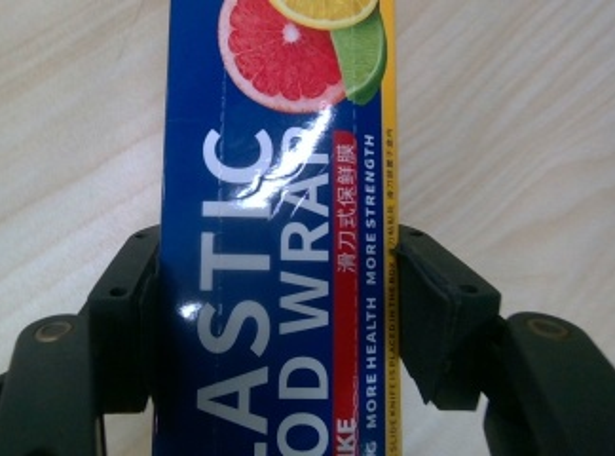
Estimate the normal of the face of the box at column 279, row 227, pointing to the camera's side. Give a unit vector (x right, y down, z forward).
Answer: [0.21, -0.12, -0.97]
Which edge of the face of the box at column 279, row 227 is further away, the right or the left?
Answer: right
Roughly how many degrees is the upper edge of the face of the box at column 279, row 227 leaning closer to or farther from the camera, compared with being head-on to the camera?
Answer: farther by 7 degrees
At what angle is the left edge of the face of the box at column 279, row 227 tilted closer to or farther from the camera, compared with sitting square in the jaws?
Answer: closer by 2 degrees
